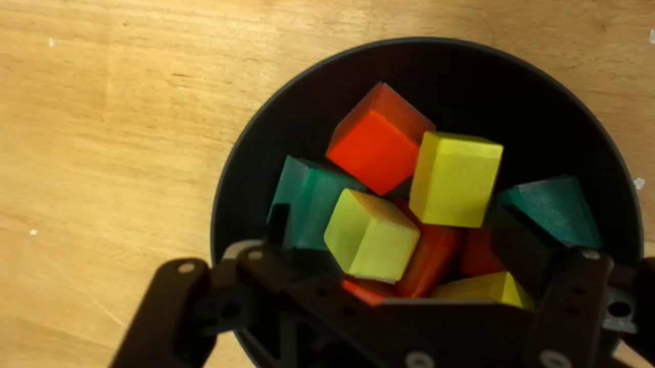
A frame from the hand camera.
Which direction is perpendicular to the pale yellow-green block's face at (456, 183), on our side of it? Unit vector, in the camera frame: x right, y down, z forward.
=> (-0.01, 0.29, -0.96)
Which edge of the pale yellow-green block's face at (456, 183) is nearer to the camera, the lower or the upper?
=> the upper edge
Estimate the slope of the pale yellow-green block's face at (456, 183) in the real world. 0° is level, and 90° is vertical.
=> 14 deg
